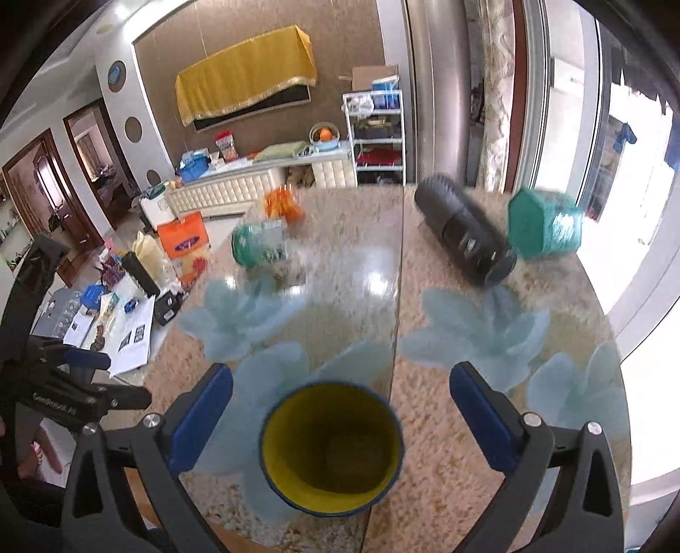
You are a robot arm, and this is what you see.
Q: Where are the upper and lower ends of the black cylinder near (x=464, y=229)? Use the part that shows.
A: (x=423, y=179) and (x=500, y=282)
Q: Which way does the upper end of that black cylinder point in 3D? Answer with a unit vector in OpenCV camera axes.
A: [-0.25, -0.77, 0.59]
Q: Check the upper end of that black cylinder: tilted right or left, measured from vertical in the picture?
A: Left
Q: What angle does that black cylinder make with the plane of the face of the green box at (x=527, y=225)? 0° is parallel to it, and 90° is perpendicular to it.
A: 13 degrees
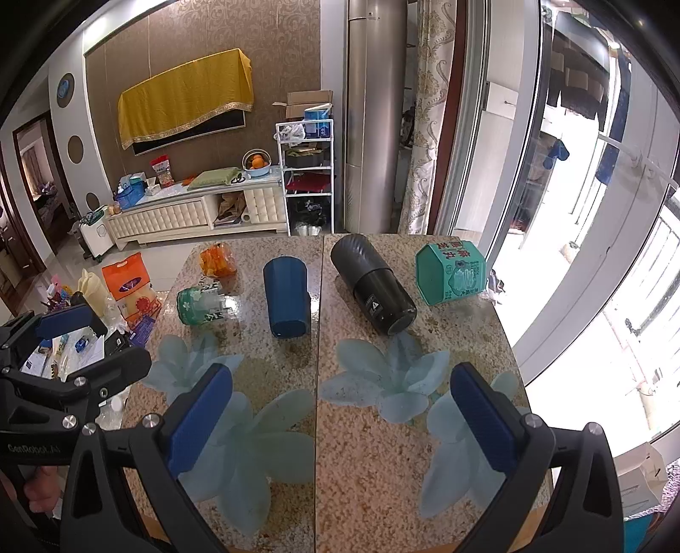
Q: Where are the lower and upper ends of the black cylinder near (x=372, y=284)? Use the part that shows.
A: (x=402, y=330) and (x=342, y=237)
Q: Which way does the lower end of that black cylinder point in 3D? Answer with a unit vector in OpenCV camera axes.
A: [0.41, 0.72, -0.56]
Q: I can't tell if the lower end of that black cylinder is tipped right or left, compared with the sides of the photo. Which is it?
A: Right
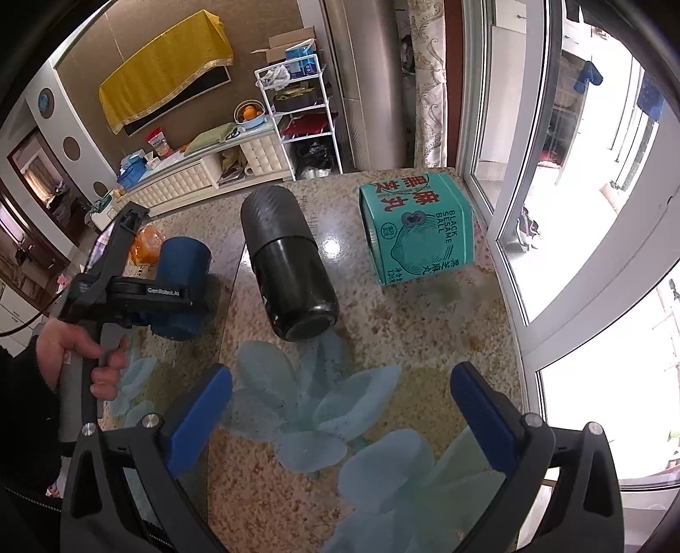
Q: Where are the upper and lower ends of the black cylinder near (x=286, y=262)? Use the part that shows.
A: (x=262, y=187) and (x=313, y=337)
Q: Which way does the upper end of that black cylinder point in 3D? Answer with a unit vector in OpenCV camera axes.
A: [-0.37, -0.81, 0.45]
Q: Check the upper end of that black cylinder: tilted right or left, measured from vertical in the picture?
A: Left
